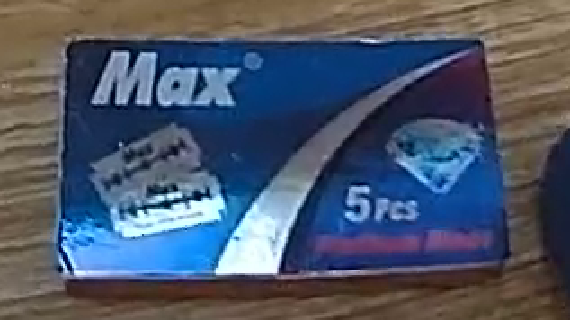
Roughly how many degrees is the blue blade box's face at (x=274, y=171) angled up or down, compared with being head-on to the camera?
16 degrees up

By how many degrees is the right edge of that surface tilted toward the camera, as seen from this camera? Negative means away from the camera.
-8

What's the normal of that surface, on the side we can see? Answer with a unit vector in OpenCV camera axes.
x=0.14, y=-0.29, z=-0.95

